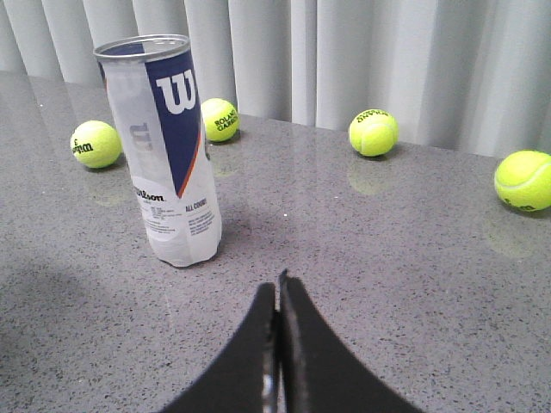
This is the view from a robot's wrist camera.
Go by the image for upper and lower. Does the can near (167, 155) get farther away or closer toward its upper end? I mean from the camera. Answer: Closer.
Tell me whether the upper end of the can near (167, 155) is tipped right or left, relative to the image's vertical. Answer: Left.
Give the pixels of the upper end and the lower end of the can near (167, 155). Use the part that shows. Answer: (143, 35) and (189, 265)
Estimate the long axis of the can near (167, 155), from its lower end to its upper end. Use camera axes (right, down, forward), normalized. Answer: x=-0.02, y=-0.80, z=-0.60
